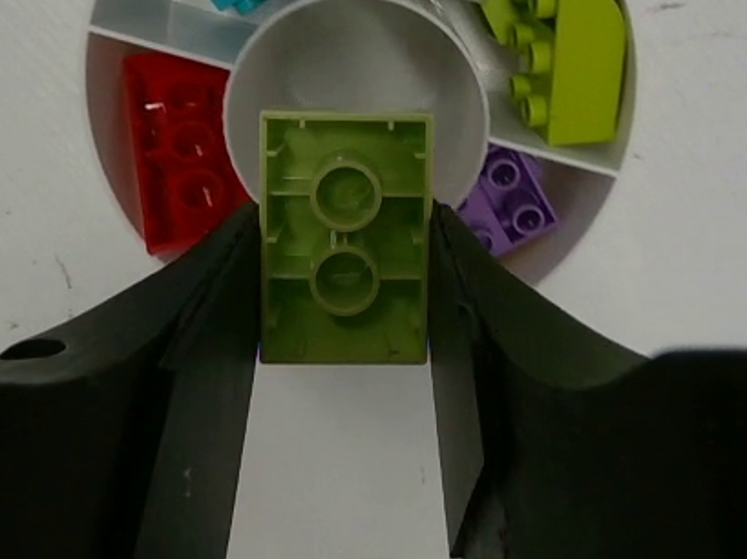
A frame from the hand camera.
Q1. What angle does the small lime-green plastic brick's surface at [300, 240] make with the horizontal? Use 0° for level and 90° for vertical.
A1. 20 degrees

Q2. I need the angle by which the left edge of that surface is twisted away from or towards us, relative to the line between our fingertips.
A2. 2 degrees towards us

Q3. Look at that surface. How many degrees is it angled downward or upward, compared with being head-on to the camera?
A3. 4 degrees downward

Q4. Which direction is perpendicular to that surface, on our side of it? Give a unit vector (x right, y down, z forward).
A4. (0.02, 0.13, -0.99)

